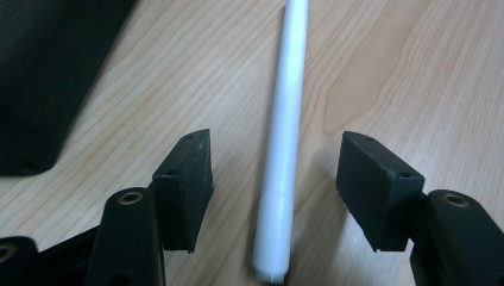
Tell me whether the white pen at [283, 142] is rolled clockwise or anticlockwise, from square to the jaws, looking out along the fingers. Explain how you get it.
Ends: upper [298, 0]; lower [268, 282]
Axis, lower to upper (right, down, forward): [0.14, -0.91, 0.40]
Fingers: [0.00, -0.30, 0.95]
Result: Clockwise.
